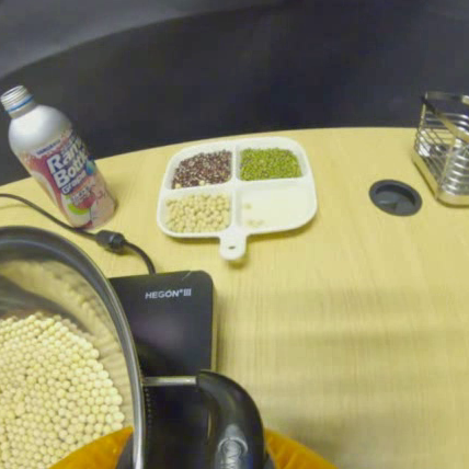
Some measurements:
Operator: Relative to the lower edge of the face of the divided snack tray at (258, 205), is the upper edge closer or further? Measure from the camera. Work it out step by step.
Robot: Normal (right, down, forward): (-0.21, -0.63, -0.75)
Result: further
